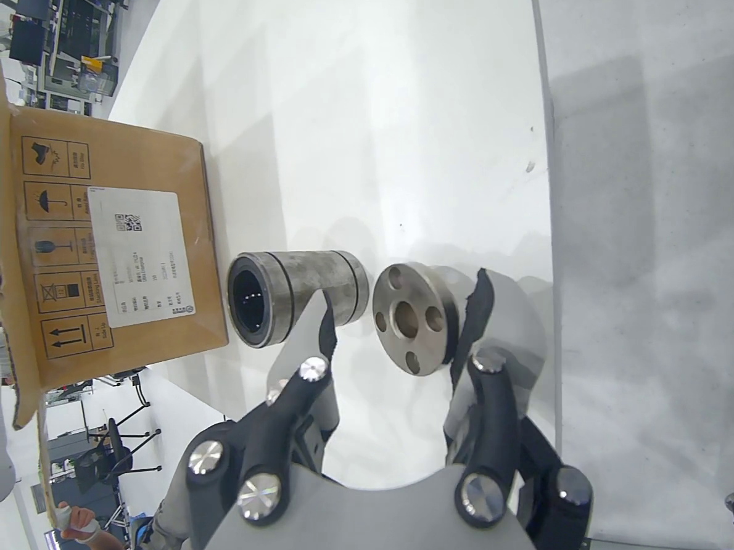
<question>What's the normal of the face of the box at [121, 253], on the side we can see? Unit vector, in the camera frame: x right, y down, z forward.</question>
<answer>[0.74, -0.10, -0.66]</answer>
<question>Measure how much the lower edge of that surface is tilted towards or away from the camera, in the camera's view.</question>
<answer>9 deg towards.</answer>
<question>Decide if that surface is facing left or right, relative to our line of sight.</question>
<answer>Right.</answer>
